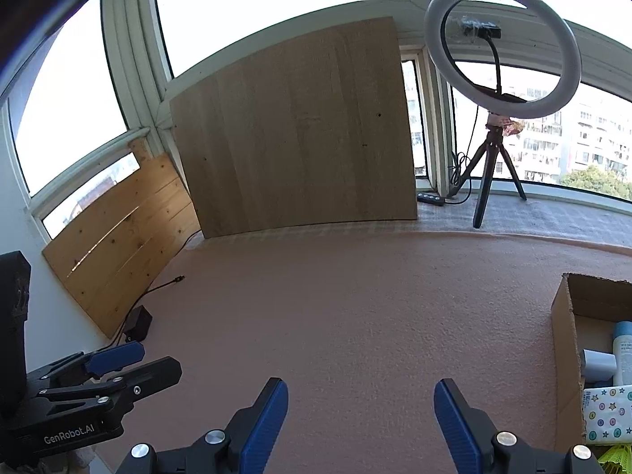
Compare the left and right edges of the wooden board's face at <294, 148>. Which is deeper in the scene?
Left.
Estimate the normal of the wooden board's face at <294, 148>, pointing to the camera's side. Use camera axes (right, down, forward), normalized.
x=-0.36, y=0.39, z=-0.85
